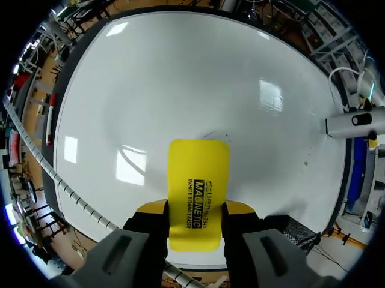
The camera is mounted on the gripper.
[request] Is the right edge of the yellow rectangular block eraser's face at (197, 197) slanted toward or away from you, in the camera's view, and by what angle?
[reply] 4° away from me
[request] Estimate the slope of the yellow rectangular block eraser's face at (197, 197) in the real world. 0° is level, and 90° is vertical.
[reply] 2°
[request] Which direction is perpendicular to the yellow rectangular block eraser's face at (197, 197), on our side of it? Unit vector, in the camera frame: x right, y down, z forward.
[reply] x=0.02, y=-0.08, z=-1.00
